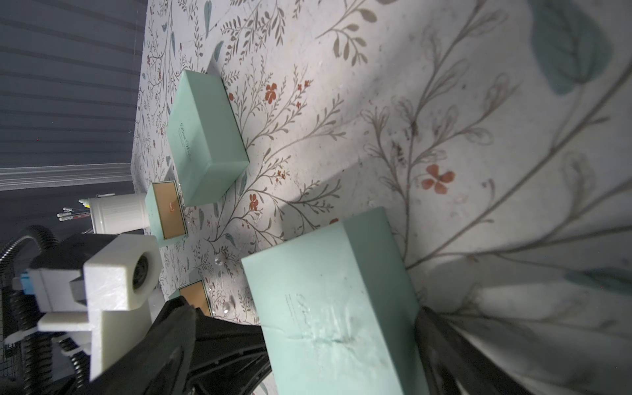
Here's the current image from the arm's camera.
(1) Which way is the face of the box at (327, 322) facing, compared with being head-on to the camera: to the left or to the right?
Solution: to the left
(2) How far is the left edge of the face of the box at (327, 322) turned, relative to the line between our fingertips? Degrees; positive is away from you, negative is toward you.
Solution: 42
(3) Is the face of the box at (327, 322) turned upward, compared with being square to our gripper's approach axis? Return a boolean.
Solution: true
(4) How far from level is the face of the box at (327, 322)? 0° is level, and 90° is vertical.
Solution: 4°
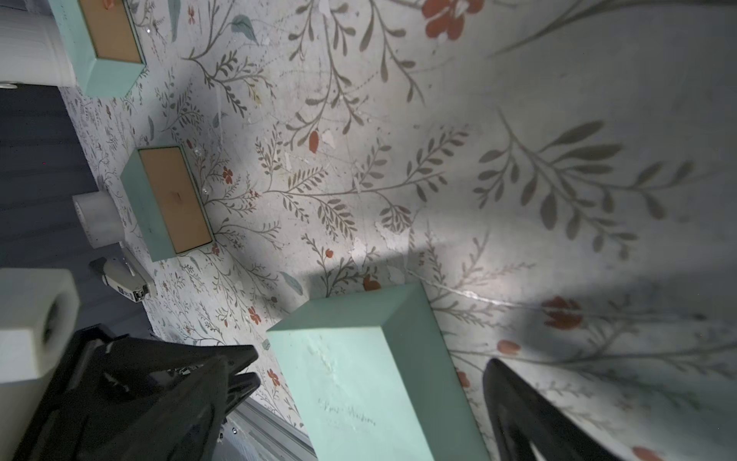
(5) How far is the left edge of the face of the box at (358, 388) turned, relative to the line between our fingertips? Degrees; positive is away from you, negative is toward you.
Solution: 33
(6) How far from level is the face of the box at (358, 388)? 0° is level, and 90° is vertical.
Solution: 4°
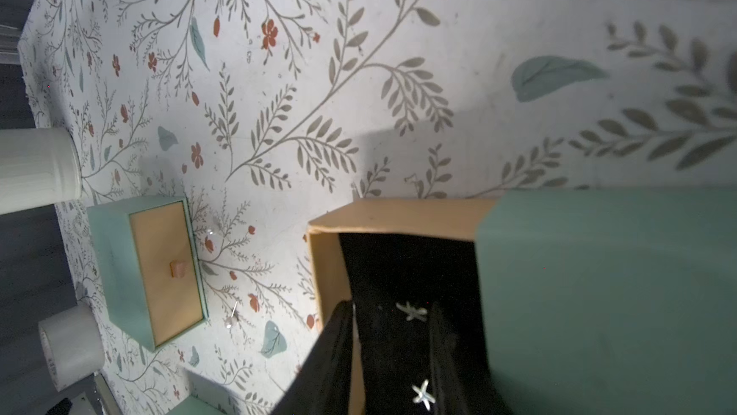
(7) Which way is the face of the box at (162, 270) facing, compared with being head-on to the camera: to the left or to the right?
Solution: to the right
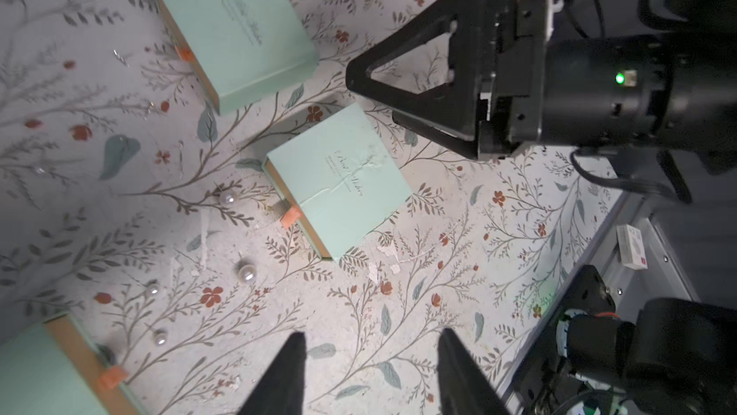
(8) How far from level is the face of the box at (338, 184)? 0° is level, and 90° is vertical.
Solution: 1°
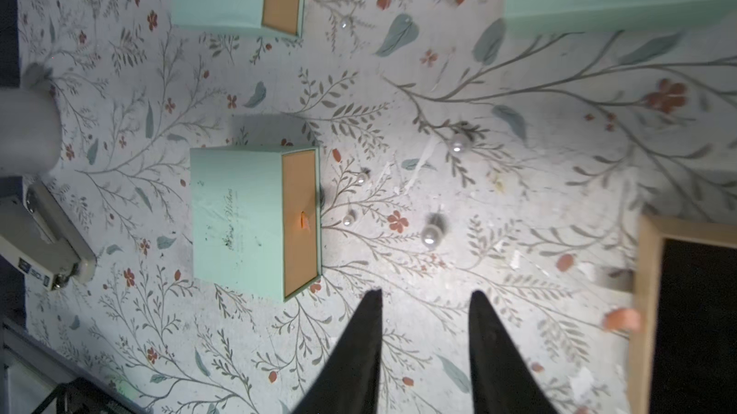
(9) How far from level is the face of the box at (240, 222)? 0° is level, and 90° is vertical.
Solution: 0°
